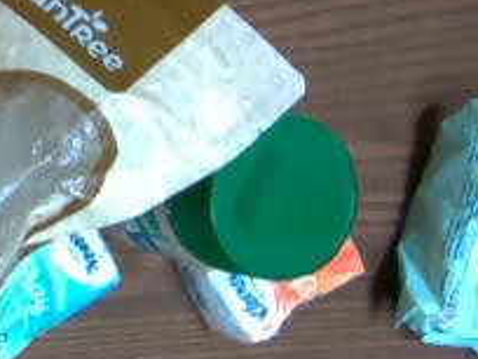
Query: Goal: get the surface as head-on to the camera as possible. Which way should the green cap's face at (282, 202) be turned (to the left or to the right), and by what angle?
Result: turn it 43 degrees left
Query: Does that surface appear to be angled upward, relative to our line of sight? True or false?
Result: false
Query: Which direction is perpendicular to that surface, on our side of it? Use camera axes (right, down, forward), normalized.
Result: [0.64, 0.08, -0.76]
